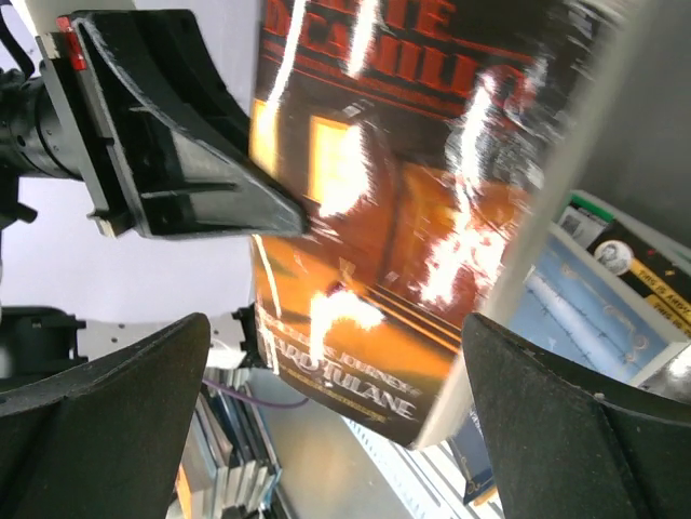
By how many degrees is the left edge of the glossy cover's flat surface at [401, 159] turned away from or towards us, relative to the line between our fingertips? 29 deg away from us
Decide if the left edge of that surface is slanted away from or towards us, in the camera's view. Away from us
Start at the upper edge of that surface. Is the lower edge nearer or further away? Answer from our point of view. Further away
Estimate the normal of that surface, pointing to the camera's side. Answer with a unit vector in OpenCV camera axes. [-0.48, 0.42, -0.77]
